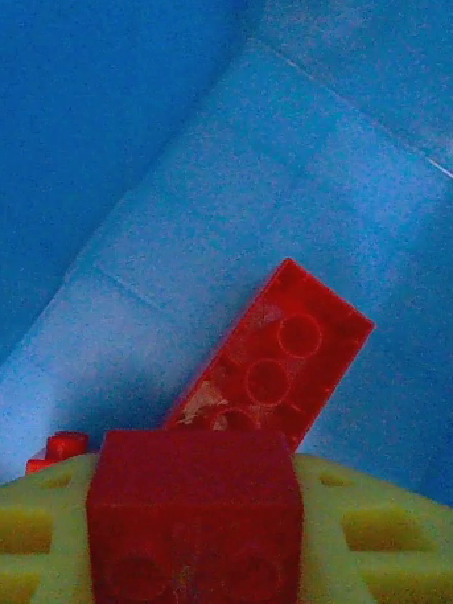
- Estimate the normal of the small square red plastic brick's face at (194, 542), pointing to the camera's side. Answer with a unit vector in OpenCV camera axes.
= x=0.07, y=0.14, z=-0.99
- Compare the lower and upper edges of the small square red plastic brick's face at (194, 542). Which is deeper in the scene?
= Lower.
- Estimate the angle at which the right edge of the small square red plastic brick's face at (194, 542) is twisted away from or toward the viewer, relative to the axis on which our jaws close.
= 1 degree away.
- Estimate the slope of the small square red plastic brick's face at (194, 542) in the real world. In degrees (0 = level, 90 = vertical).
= 20 degrees.
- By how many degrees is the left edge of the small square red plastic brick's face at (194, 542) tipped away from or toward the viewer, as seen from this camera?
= 1 degree toward.
